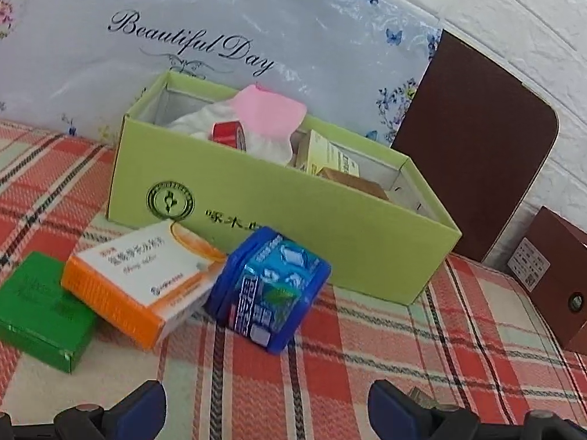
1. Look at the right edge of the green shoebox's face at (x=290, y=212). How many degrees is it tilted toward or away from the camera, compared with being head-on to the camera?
4 degrees away from the camera
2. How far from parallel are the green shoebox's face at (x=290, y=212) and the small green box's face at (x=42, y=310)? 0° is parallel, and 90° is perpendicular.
90 degrees
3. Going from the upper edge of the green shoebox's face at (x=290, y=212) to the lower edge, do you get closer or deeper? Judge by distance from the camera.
deeper
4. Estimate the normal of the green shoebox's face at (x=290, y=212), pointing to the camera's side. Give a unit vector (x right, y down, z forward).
x=0.06, y=0.54, z=-0.84
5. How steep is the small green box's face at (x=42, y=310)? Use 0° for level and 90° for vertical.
1 degree
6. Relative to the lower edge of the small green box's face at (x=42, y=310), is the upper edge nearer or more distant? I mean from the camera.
more distant
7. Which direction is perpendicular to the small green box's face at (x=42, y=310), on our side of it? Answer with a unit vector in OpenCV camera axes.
x=0.38, y=-0.79, z=-0.48
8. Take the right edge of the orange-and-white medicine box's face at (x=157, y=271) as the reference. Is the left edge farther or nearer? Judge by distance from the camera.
nearer
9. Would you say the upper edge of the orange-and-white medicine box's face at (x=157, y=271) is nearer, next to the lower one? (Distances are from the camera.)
no
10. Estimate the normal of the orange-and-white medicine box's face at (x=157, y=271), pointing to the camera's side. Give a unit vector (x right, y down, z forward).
x=0.49, y=-0.83, z=-0.27
